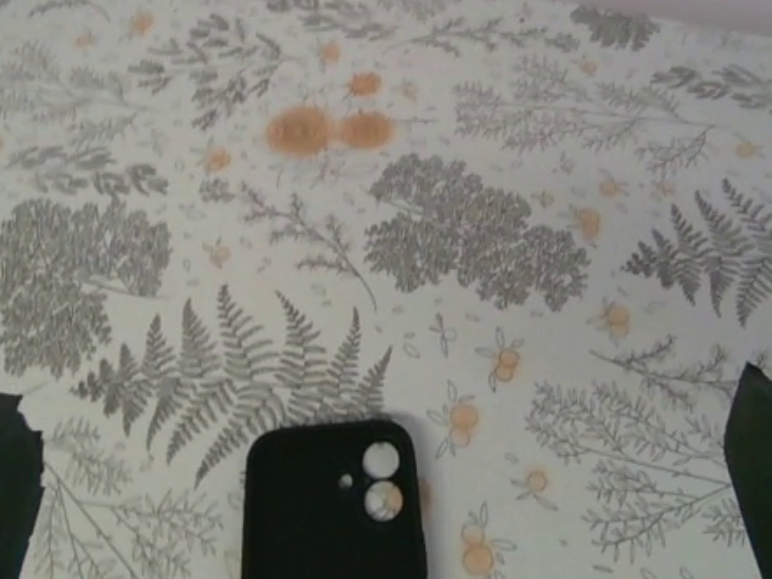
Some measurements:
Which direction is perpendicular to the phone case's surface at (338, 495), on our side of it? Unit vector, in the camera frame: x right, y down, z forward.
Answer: (-0.02, -0.47, -0.88)
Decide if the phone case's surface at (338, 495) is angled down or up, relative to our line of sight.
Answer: up
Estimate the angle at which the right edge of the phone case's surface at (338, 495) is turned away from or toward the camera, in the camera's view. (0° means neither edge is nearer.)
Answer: 4° toward
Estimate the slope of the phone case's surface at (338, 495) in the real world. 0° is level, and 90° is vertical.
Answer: 1°
